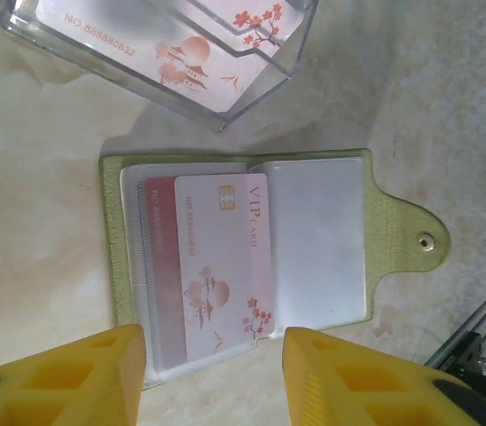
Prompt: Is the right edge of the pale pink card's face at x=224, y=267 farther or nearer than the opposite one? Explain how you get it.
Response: Normal (right, down, forward): x=0.63, y=0.01, z=-0.78
Result: farther

